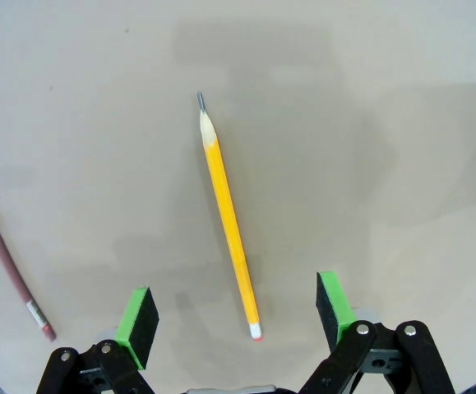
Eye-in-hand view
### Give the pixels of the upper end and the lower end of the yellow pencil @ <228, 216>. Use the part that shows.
<198, 92> and <258, 340>

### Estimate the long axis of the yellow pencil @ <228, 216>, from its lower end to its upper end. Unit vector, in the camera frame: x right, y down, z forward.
x=-0.21, y=-0.93, z=-0.31

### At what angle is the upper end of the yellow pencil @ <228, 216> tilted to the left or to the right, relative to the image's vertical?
Left by 14°.

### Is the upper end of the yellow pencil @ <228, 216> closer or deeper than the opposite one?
Closer.

